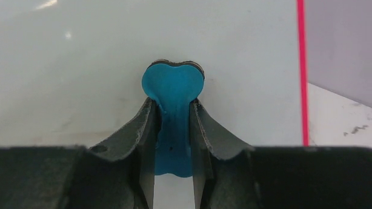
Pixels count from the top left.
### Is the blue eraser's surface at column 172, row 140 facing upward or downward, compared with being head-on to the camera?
Downward.

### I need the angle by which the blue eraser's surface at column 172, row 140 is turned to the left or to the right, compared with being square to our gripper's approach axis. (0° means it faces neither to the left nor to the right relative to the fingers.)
0°.

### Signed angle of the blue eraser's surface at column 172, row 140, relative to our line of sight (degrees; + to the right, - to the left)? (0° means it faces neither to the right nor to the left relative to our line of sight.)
0

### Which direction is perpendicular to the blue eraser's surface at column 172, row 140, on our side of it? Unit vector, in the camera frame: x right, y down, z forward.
x=0.05, y=0.30, z=-0.95

